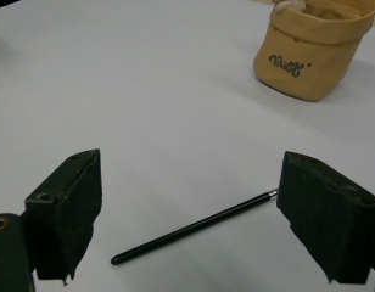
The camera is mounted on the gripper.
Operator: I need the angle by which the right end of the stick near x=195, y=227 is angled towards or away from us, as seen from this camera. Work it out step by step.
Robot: Ends: right x=278, y=192; left x=111, y=262
Axis, left to right (right, down, forward): (0.91, -0.34, 0.24)
Result: 10° away.
